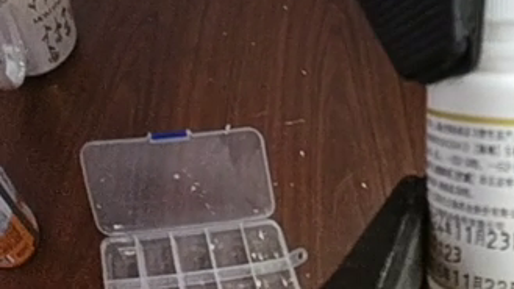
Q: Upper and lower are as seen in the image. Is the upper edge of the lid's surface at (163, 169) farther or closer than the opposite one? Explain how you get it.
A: Normal (right, down, forward): (0.14, 0.50, -0.86)
Result: Closer
